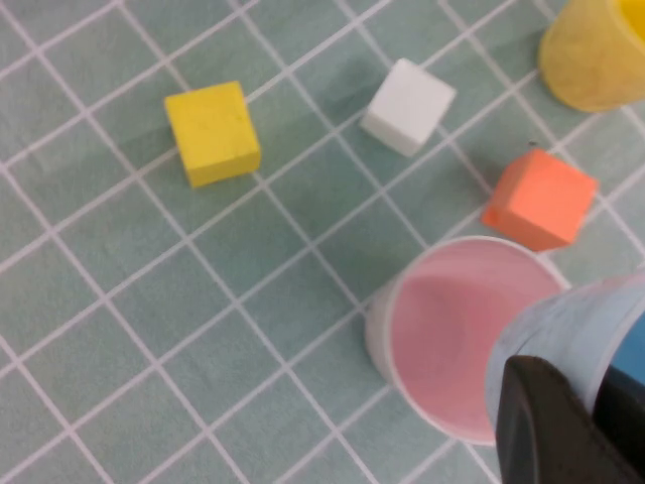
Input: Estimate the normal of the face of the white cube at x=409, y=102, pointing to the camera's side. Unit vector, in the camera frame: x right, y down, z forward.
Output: [0.04, -0.07, -1.00]
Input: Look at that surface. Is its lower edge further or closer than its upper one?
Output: Closer
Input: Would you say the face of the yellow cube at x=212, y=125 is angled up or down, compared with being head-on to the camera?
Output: Up
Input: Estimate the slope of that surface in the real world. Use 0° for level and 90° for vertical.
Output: 0°
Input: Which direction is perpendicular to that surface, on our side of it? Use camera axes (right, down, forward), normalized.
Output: [0.12, -0.18, -0.98]
